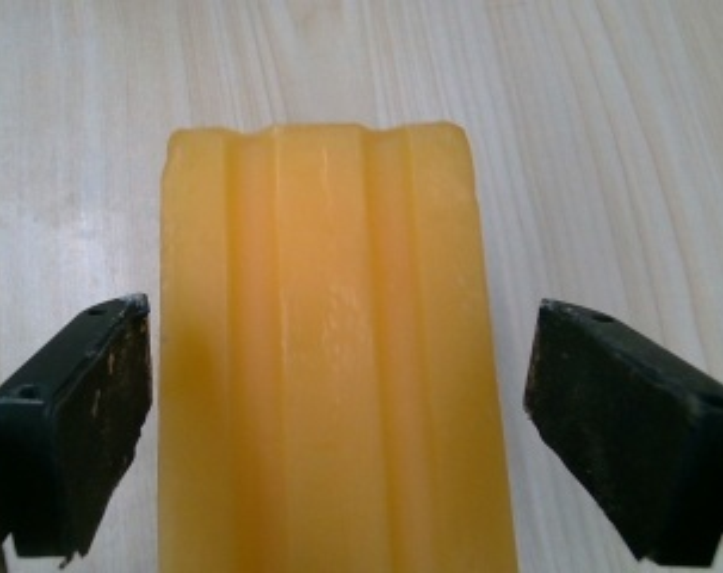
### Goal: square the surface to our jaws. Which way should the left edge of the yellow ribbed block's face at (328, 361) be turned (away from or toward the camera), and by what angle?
Turn it toward the camera by 1°

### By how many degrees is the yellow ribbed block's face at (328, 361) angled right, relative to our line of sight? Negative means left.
4

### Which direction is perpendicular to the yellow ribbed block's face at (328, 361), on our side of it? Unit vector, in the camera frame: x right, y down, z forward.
(0.13, -0.18, -0.97)

